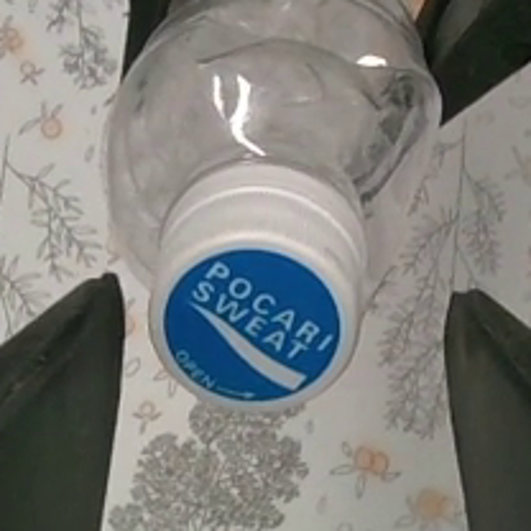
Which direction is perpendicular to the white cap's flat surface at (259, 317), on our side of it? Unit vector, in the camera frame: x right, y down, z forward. (-0.07, 0.48, -0.87)
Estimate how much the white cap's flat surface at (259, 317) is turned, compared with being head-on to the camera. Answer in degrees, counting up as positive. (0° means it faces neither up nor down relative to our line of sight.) -32
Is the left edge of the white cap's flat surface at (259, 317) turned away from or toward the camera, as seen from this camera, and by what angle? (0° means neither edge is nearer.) 5° away from the camera
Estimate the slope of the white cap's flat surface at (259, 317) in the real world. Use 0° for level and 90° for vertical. 44°
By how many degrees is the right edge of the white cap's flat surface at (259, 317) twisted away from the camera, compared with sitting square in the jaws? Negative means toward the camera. -2
